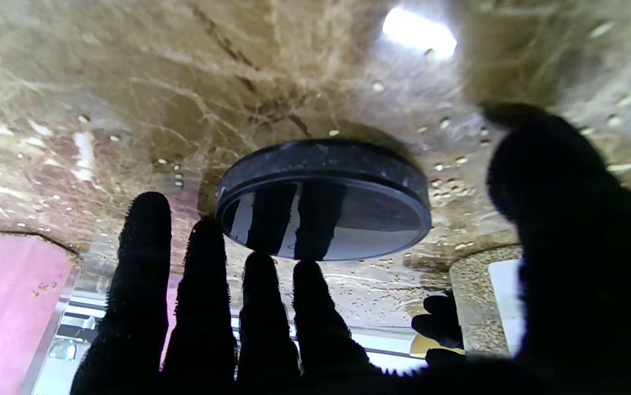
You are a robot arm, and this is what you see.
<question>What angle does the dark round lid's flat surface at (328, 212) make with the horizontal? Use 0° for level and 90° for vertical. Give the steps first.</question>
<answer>Normal (right, down, forward): x=-0.01, y=0.86, z=-0.51
Up: x=-0.01, y=0.87, z=-0.50
Result: 1°</answer>
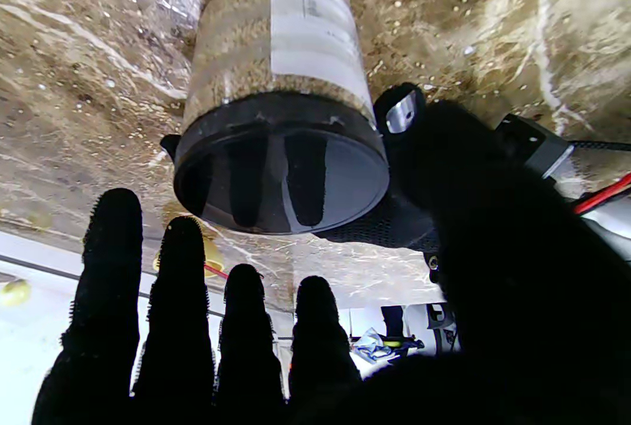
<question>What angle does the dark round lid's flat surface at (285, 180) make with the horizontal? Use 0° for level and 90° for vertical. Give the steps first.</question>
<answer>Normal (right, down, forward): x=0.11, y=0.80, z=-0.60
Up: x=0.04, y=0.90, z=-0.43
Result: 12°</answer>
